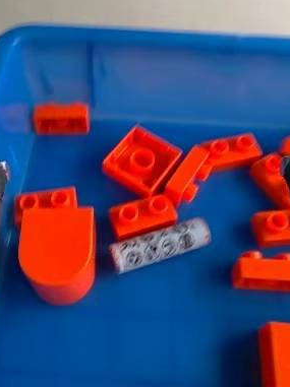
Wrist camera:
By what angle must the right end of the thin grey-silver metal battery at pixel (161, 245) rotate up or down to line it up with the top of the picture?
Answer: Turn it 19° down
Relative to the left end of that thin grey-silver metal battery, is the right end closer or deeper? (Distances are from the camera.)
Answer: Deeper
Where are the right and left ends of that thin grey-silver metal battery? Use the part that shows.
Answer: (209, 229) and (113, 261)
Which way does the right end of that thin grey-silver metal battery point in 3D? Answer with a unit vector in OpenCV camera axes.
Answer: (0.94, -0.30, 0.20)
